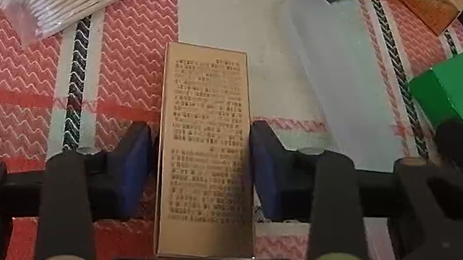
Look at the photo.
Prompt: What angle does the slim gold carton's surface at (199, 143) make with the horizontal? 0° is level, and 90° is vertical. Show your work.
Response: Normal (right, down, forward): [0.18, -0.45, -0.87]
Up: [0.31, -0.41, -0.86]
Result: 7°

